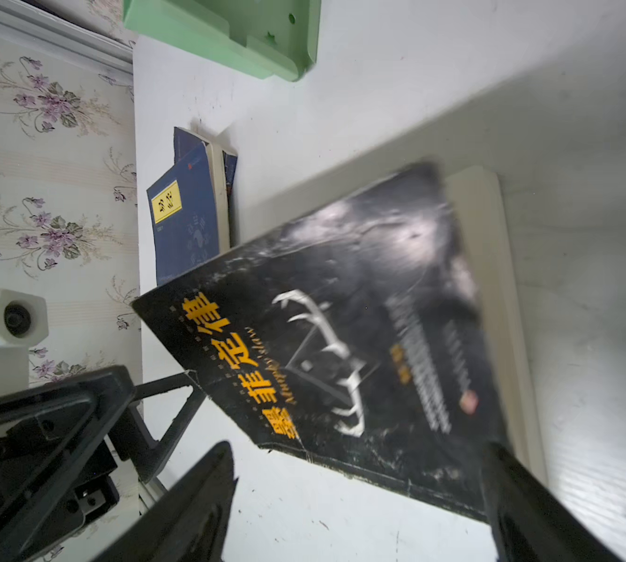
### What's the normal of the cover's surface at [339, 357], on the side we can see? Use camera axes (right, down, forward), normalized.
(-0.55, 0.45, -0.70)

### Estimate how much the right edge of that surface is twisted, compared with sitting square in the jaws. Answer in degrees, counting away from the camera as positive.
-28

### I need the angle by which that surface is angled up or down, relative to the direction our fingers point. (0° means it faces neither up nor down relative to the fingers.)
Down by 3 degrees

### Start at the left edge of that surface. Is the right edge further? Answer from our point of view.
No

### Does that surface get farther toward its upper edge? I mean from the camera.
No

